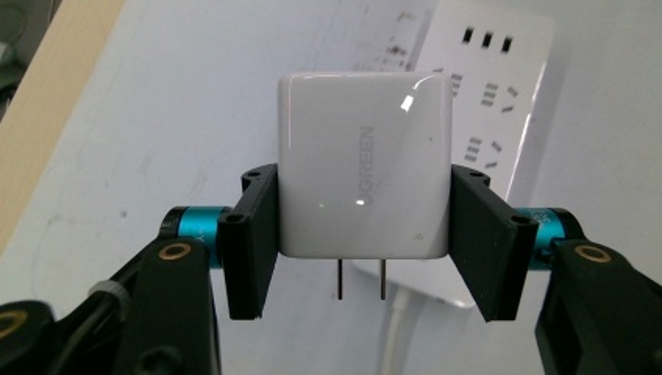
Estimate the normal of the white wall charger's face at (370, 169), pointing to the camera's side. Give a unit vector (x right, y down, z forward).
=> (-0.05, 0.06, -1.00)
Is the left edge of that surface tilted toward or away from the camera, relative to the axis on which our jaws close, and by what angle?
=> 3 degrees away
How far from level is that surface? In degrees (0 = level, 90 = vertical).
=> 16 degrees
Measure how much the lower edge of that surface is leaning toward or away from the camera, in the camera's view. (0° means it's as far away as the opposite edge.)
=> 0 degrees
